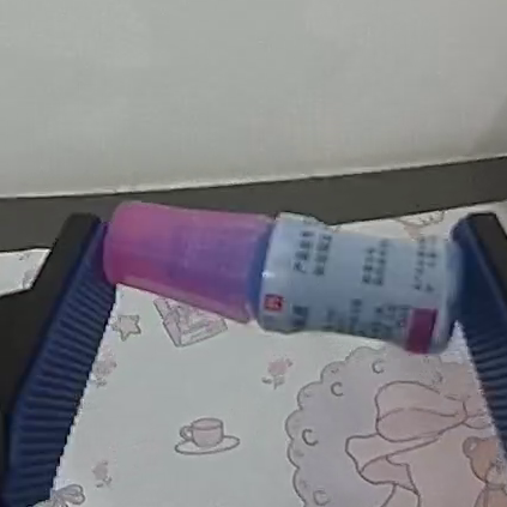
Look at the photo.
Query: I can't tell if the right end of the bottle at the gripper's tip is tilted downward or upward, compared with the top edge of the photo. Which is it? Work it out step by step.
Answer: Ends: right <456, 306>; left <104, 239>
Result: downward
